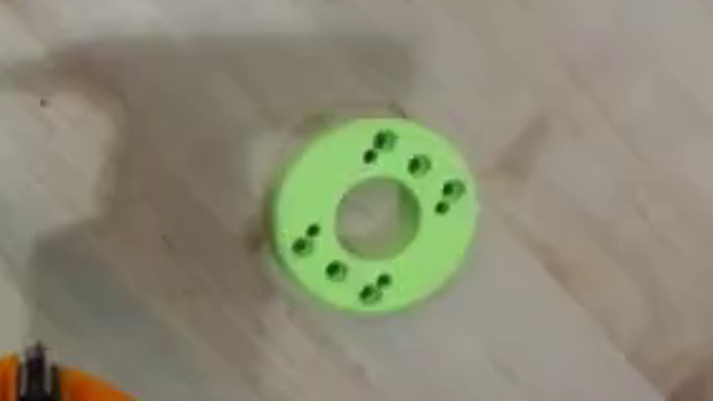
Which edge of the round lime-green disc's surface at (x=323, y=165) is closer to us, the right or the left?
The left edge.
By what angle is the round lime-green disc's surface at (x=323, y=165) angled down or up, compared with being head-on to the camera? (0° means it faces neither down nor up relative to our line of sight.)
4 degrees down.
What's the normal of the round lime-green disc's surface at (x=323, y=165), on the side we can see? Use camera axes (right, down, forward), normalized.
[0.26, 0.11, -0.96]
